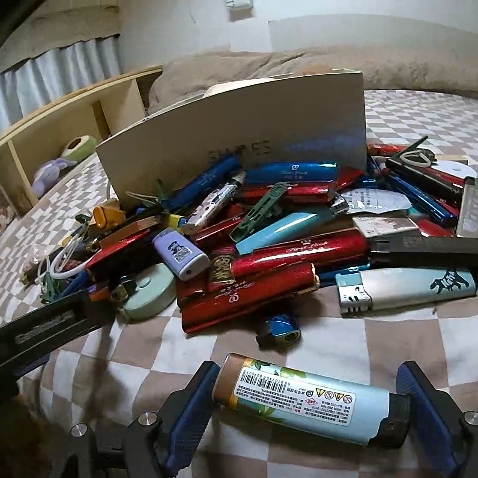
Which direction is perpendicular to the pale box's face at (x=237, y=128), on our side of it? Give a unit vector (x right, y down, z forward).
(-0.25, 0.59, -0.77)
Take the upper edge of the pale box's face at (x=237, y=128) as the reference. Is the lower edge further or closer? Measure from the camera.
further
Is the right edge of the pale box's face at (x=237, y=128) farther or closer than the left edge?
closer
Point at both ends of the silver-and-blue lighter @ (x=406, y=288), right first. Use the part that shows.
(x=476, y=283) and (x=336, y=293)
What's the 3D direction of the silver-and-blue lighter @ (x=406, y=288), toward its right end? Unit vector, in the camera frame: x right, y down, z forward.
(0.93, -0.11, -0.34)
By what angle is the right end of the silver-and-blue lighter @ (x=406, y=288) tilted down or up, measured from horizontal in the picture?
4 deg up
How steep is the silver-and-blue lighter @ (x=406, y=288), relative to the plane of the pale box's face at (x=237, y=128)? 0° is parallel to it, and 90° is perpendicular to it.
2 deg
